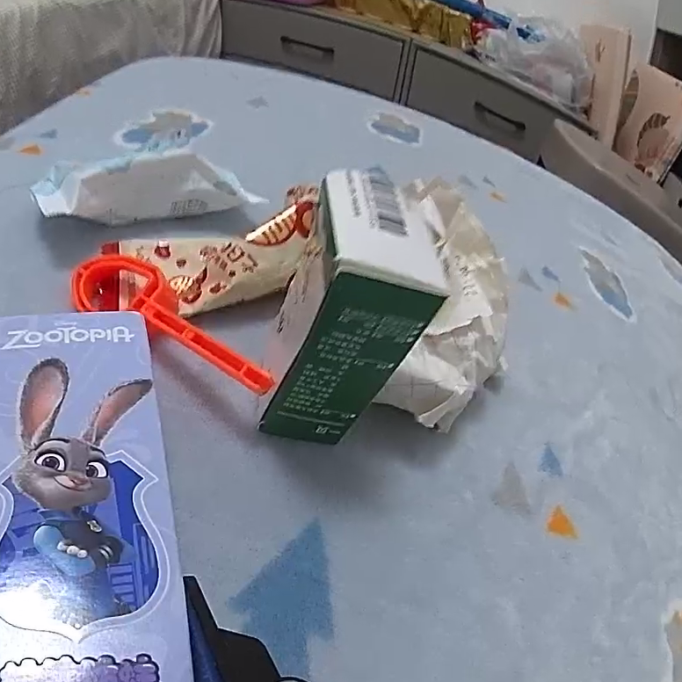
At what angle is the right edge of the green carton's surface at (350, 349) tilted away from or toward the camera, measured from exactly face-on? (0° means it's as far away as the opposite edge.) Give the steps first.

Normal (right, down, forward): [0.06, 0.77, -0.63]
Result: 6 degrees away from the camera.

